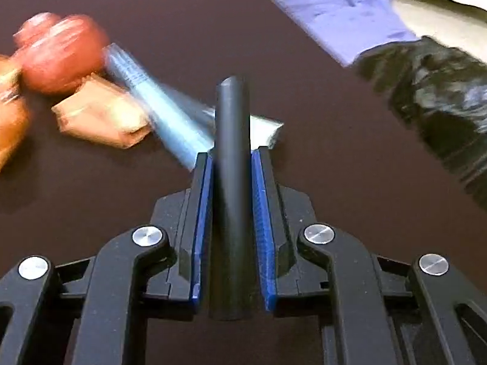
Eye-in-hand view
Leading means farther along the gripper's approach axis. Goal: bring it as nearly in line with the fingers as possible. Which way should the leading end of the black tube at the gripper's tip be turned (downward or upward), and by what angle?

Turn it down by 38°.

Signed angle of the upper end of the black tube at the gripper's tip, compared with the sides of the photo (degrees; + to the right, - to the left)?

1

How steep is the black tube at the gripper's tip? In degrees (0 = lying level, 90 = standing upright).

12°.

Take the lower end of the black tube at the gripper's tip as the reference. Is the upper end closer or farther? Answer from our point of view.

Farther.

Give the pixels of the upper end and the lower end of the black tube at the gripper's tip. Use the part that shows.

(x=234, y=77) and (x=230, y=319)

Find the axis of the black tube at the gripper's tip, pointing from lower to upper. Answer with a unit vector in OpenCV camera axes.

x=0.00, y=-0.94, z=0.34

